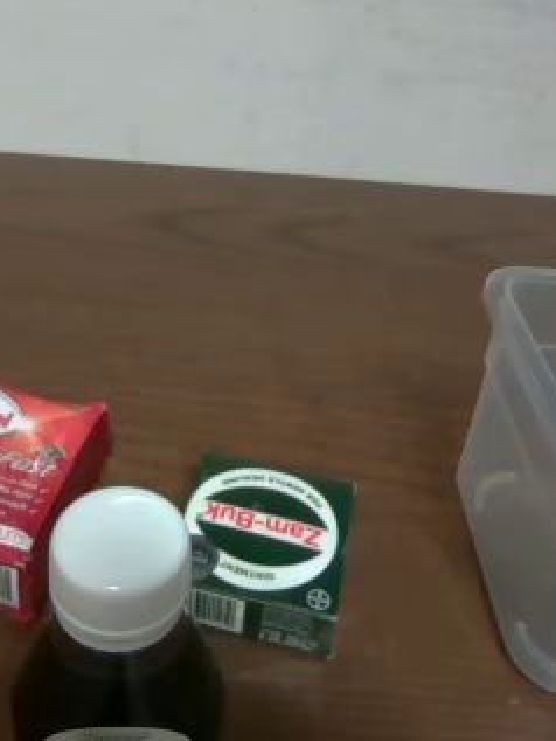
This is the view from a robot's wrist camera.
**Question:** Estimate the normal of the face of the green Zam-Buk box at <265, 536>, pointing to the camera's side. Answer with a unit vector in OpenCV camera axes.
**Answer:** x=0.13, y=-0.76, z=-0.64

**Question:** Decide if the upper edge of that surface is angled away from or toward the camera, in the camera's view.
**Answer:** away from the camera

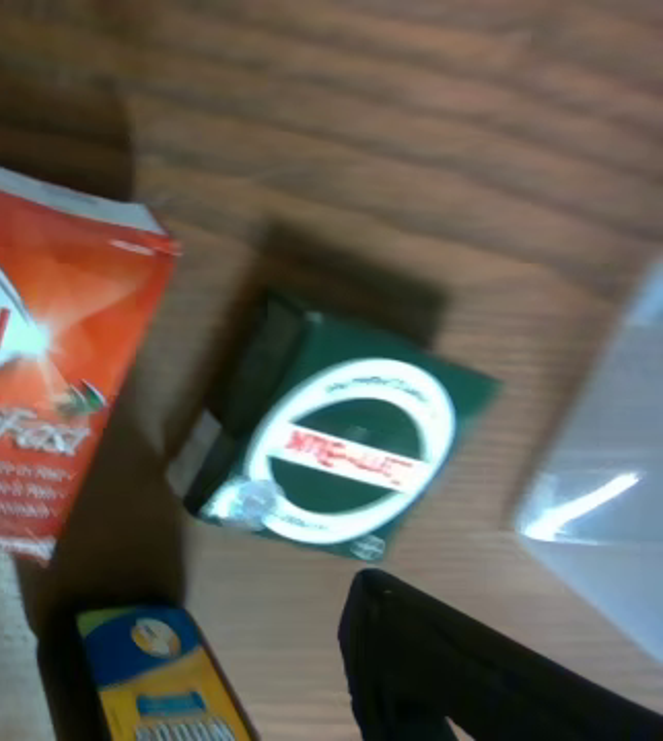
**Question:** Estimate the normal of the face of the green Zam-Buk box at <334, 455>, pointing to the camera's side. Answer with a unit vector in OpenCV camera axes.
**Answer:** x=0.52, y=0.41, z=-0.75

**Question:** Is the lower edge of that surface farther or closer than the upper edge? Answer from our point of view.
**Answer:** farther

